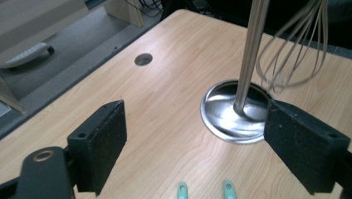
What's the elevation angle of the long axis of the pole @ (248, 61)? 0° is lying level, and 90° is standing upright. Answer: 89 deg.
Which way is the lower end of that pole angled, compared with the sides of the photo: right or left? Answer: Left.
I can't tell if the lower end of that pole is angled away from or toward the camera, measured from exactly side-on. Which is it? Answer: Away from the camera.
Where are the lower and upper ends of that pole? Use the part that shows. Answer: (237, 114) and (262, 0)
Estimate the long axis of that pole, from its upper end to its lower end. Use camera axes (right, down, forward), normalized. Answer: (0.15, 0.58, 0.80)
